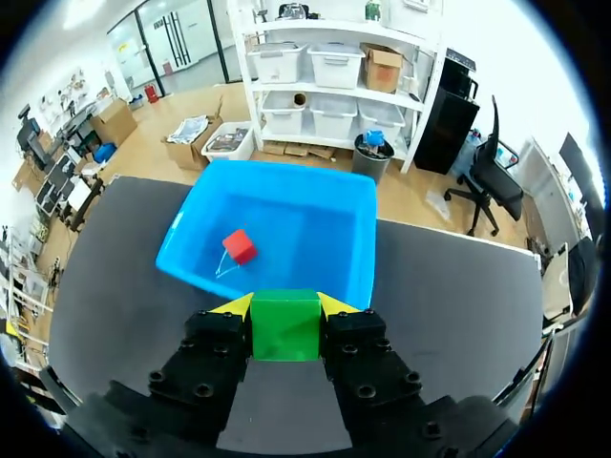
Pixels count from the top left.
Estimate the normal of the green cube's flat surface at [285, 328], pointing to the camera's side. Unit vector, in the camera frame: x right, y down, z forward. (0.10, -0.22, -0.97)
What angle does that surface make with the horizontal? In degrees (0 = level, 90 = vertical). 19 degrees
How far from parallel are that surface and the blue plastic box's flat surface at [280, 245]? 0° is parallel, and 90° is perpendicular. 17 degrees
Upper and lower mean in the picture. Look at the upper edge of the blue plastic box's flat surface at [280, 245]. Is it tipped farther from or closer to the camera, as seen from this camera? farther
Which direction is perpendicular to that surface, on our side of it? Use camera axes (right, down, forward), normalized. (-0.03, -0.47, -0.88)
